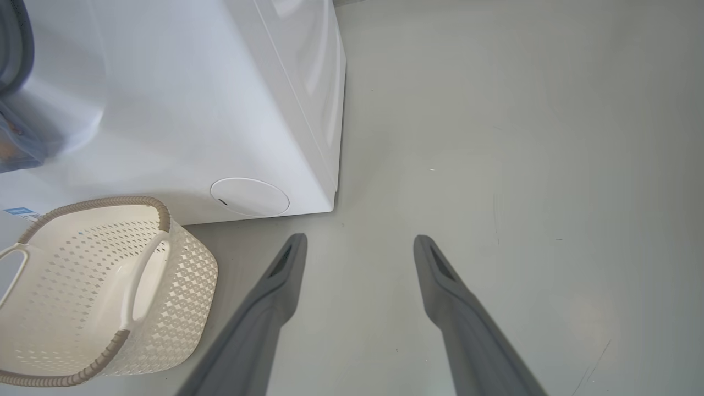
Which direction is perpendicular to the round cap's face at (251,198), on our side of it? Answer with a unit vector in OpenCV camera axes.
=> x=-0.01, y=0.87, z=-0.50
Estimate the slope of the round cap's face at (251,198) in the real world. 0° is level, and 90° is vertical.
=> 90 degrees
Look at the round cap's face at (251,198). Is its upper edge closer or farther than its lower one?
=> closer
